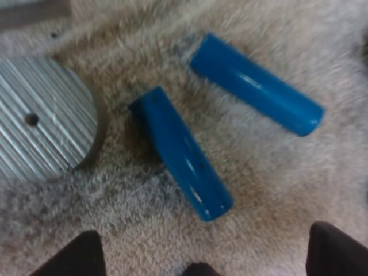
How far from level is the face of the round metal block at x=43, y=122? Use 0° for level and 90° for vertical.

1 degree

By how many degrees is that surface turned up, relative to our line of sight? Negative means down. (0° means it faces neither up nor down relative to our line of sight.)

0

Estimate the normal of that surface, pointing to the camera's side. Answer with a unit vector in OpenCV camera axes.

[0.07, 0.05, -1.00]

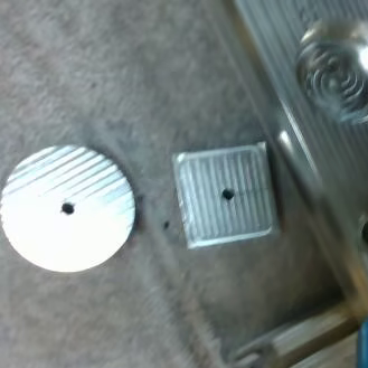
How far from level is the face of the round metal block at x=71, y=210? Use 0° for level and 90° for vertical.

1 degree

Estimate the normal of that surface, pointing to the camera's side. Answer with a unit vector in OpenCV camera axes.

[0.05, -0.09, -0.99]

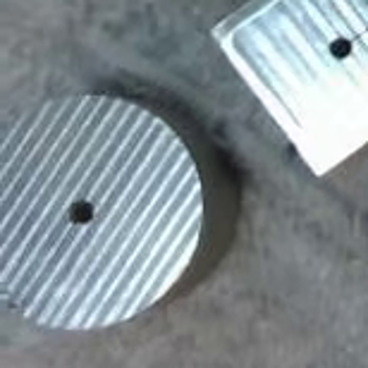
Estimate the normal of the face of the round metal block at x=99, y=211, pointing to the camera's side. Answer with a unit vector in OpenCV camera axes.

[-0.29, 0.03, -0.96]

